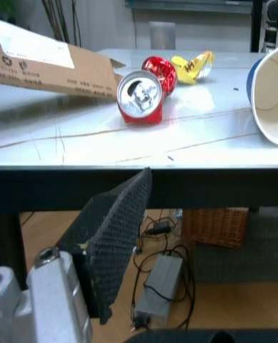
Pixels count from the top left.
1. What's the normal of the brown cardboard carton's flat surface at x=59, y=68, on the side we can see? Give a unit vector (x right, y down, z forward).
(0.48, -0.50, -0.73)
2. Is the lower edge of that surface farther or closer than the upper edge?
closer
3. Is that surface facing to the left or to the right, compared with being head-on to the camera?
to the right
